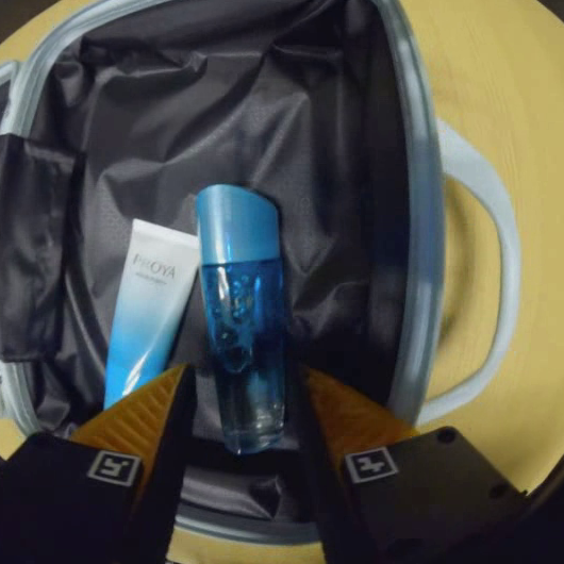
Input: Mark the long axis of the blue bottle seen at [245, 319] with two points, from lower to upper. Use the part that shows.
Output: [255, 453] and [235, 184]
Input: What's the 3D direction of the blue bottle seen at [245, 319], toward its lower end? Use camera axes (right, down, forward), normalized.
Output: [0.06, 0.99, 0.14]
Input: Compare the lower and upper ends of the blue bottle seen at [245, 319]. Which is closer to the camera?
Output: the upper end
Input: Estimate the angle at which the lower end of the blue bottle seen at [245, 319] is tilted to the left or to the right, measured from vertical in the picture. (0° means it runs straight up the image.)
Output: 4 deg to the right
